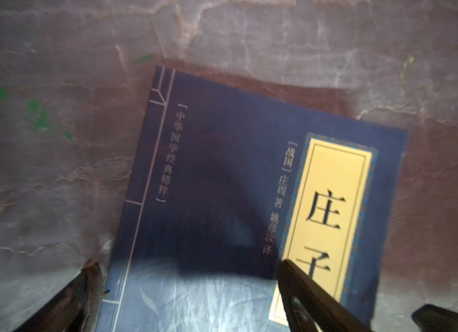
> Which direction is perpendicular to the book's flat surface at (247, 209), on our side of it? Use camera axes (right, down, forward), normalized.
[0.17, -0.02, -0.99]
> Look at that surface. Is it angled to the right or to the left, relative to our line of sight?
Right
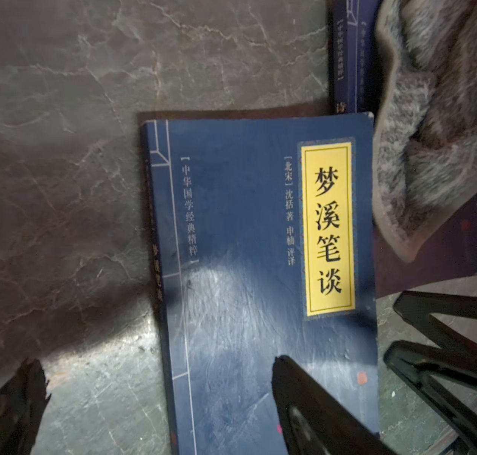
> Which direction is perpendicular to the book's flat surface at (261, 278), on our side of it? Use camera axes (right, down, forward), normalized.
[0.50, 0.12, -0.86]
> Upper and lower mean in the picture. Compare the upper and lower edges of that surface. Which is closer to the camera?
Upper
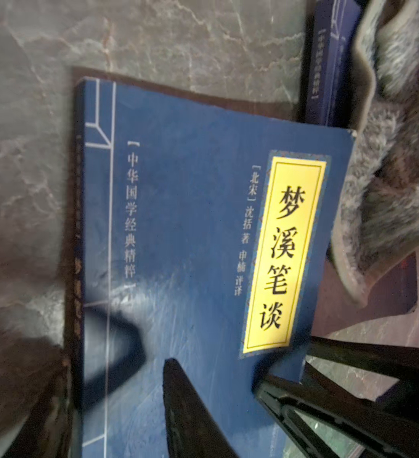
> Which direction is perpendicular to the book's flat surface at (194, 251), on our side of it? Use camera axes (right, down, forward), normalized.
[0.67, 0.18, -0.72]
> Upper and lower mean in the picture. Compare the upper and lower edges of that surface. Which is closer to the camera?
Upper
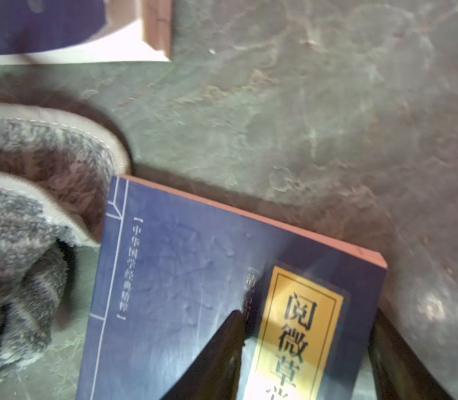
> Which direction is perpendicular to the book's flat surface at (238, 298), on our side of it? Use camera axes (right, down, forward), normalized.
[-0.52, 0.03, -0.85]
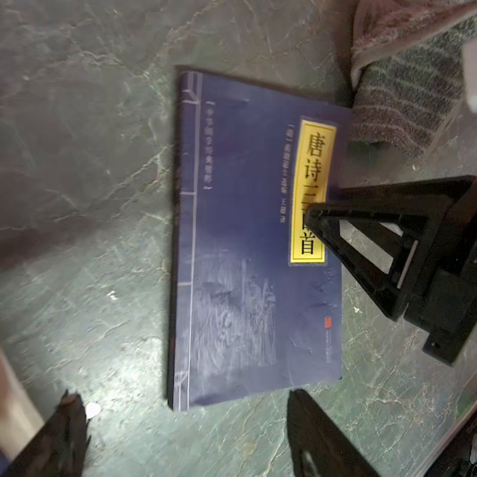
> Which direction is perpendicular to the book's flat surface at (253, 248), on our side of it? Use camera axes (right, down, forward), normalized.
[0.55, 0.06, -0.83]
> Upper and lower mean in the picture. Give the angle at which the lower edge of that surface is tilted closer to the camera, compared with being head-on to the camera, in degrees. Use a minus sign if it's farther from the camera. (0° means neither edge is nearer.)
-6
